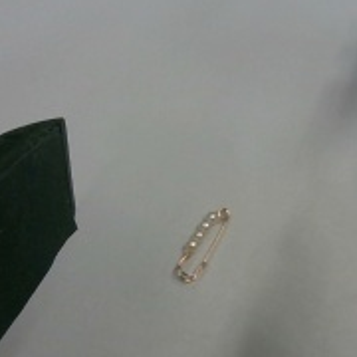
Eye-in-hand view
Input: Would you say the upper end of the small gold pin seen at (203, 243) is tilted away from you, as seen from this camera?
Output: yep
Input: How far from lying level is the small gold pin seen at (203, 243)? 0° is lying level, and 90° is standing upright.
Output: 1 deg
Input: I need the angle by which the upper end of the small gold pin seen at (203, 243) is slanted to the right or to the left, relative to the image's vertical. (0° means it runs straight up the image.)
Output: right by 31 deg
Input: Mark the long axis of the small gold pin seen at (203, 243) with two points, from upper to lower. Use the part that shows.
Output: (224, 207) and (181, 281)
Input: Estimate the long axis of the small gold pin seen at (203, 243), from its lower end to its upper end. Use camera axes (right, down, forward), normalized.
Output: [0.50, -0.68, 0.54]
